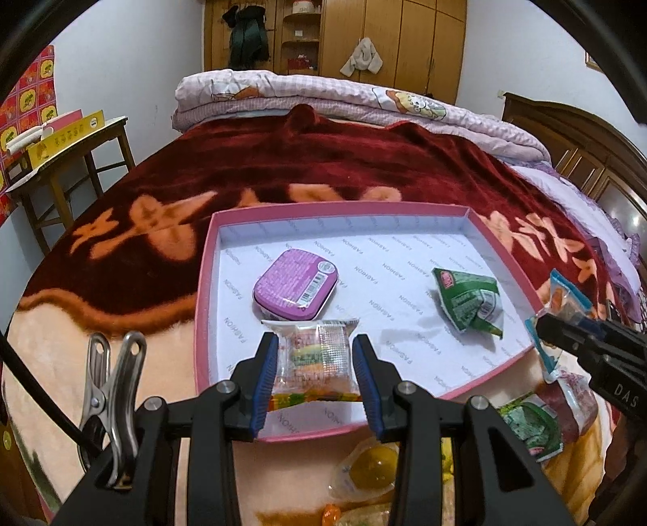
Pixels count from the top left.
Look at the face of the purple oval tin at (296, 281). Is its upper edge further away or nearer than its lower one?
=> further away
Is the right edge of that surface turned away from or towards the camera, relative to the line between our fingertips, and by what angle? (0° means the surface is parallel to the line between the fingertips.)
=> 3° away
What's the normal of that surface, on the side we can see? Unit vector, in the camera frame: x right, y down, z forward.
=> [0.10, -0.69, -0.71]
